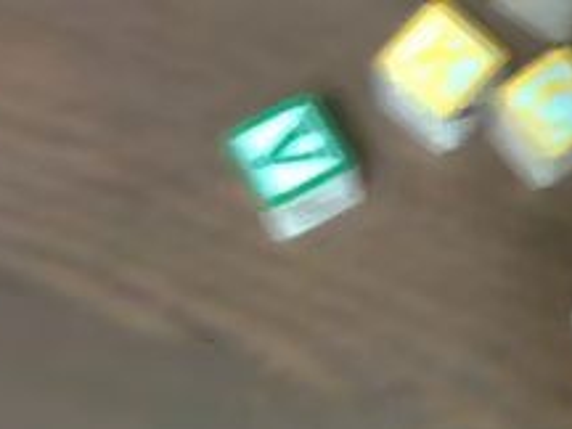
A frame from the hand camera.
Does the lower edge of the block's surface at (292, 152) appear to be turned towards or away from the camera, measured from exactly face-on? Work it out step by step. Normal (right, down, forward): (-0.16, -0.31, -0.94)
Result: towards
